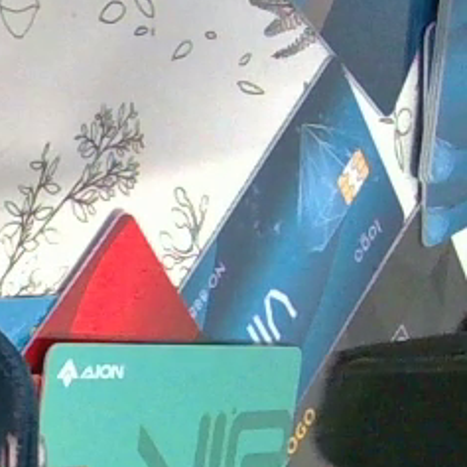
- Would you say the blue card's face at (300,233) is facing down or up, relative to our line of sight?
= Down.
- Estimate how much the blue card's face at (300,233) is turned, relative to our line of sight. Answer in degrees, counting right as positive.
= 64
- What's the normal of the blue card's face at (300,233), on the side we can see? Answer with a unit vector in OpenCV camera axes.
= (0.87, 0.11, -0.48)
